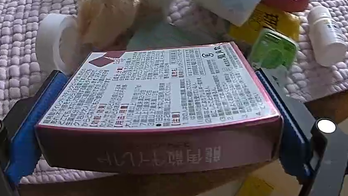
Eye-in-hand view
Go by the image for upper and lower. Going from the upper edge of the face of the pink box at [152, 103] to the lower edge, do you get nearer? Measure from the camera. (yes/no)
Yes
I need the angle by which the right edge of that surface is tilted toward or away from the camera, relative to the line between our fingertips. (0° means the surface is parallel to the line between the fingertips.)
Toward the camera by 5°
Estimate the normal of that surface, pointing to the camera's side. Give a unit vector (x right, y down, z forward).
x=-0.05, y=-0.84, z=-0.54
